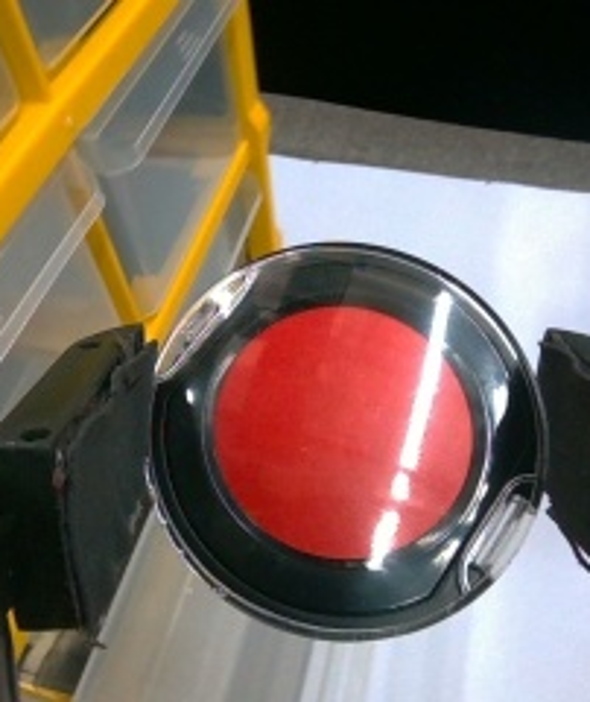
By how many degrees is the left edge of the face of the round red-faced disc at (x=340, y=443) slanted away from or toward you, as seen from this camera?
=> 4° toward
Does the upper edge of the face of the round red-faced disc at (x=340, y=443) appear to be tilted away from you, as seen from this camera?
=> Yes
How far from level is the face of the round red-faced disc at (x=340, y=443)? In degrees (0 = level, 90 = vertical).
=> 15°
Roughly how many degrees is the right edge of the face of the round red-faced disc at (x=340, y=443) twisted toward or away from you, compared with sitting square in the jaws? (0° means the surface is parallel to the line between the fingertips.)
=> 1° toward
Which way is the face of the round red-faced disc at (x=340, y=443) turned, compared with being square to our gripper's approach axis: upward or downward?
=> Up
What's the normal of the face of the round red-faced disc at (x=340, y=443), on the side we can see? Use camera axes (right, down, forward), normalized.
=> (-0.01, -0.36, -0.93)
